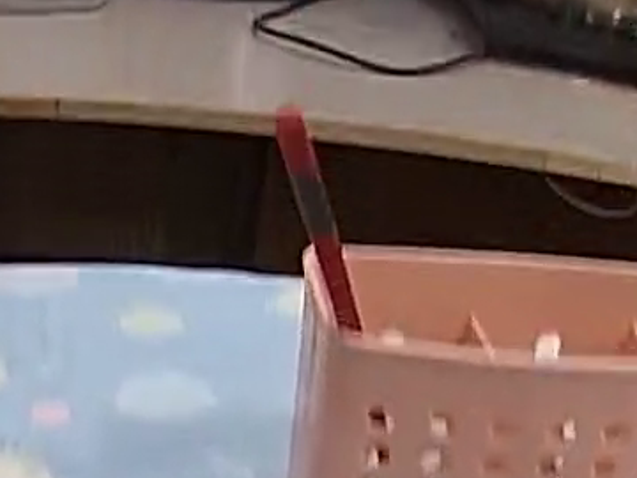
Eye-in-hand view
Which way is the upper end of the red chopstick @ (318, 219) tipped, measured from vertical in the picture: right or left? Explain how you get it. Ends: upper (283, 106); lower (353, 333)
Result: Left
